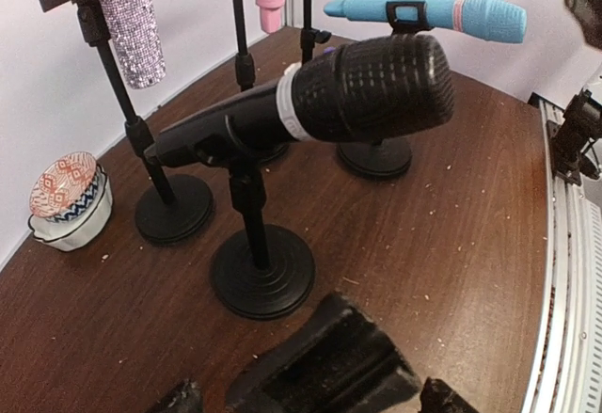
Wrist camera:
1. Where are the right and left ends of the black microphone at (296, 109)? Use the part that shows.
(451, 78) and (147, 160)
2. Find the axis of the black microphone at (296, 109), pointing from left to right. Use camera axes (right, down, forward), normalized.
x=0.76, y=-0.01, z=-0.65
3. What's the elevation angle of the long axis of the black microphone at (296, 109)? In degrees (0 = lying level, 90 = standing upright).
31°
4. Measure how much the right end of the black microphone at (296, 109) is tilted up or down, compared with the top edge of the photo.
up by 15°
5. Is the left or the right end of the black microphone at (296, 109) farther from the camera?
the left end
